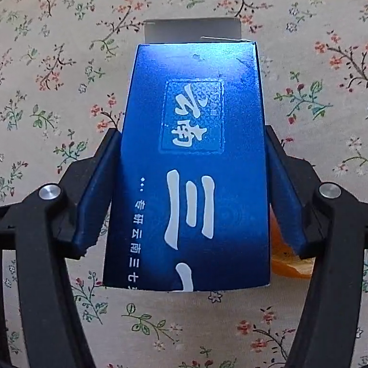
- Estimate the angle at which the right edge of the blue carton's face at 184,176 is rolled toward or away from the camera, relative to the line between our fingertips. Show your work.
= Normal (right, down, forward): [-0.09, -0.24, -0.97]
Line between the fingertips: [1.00, 0.01, -0.01]
Result: 5° toward
